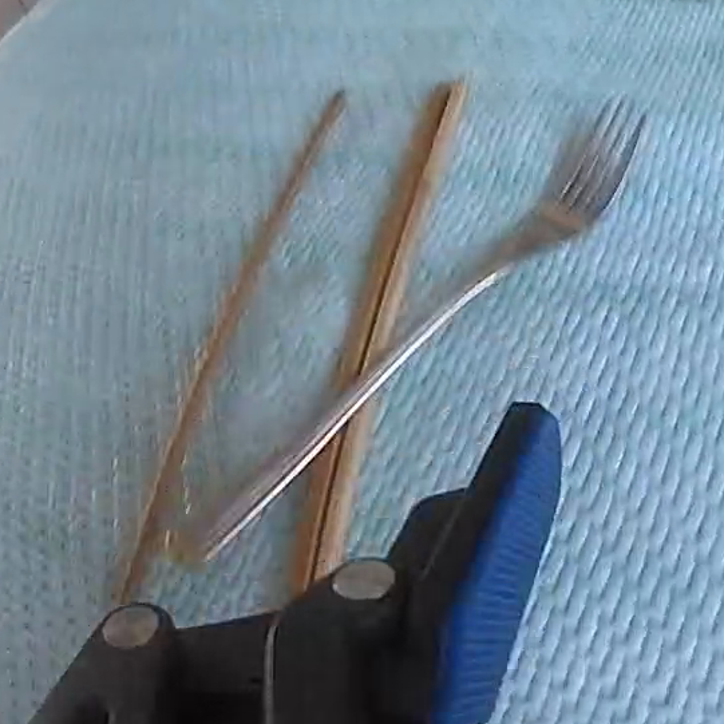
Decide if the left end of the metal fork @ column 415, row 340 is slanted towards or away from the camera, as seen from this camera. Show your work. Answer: Ends: left column 192, row 560; right column 650, row 126
Axis, right to left (right, down, forward): x=-0.72, y=0.66, z=-0.21
Result: Towards.
